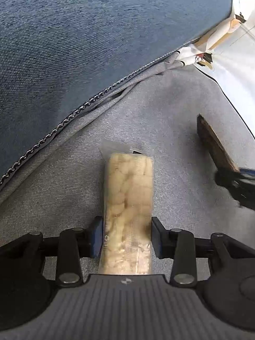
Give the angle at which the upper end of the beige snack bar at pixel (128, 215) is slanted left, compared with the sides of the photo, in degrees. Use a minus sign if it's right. -3
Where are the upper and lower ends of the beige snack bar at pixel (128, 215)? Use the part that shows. (132, 153) and (125, 275)
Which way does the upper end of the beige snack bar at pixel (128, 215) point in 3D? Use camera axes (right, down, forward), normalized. x=0.05, y=-0.94, z=0.33
